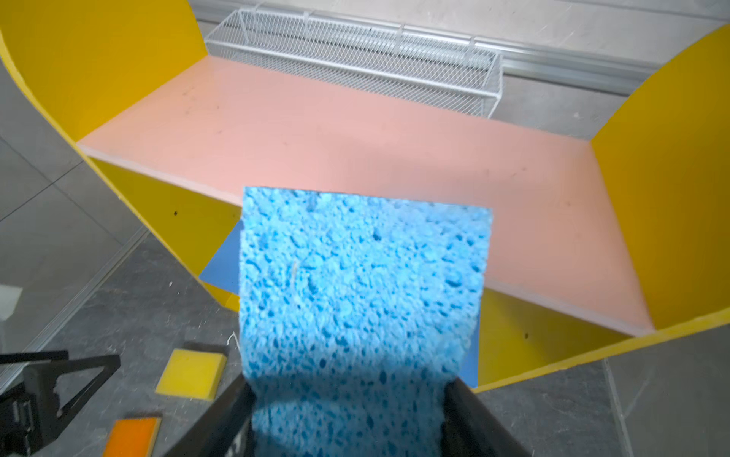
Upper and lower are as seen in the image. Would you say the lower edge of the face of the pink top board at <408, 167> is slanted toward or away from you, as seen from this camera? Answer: toward me
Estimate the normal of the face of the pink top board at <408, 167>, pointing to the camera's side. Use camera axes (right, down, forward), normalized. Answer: (0.08, -0.59, -0.80)
